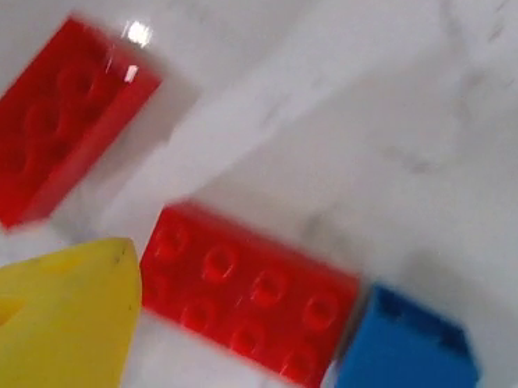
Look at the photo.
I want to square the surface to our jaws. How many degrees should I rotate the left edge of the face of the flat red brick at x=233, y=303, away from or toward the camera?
turn it toward the camera by 5 degrees

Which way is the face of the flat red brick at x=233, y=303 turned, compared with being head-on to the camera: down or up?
down

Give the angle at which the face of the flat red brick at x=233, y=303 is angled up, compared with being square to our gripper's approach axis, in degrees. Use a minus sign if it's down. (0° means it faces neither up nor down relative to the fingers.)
33

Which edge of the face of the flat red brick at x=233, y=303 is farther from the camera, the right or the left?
left

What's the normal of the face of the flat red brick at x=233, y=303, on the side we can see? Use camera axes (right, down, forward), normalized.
x=-0.21, y=0.09, z=-0.97

